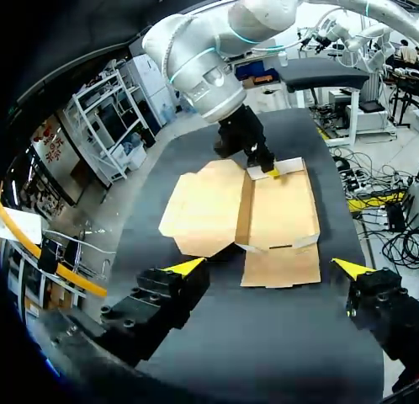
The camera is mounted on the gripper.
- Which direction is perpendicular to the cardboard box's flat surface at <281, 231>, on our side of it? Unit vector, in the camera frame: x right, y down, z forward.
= x=-0.44, y=-0.59, z=-0.67
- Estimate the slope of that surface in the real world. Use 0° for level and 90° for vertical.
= 0 deg
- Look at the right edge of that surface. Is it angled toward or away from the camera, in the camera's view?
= toward
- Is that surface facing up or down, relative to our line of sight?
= up
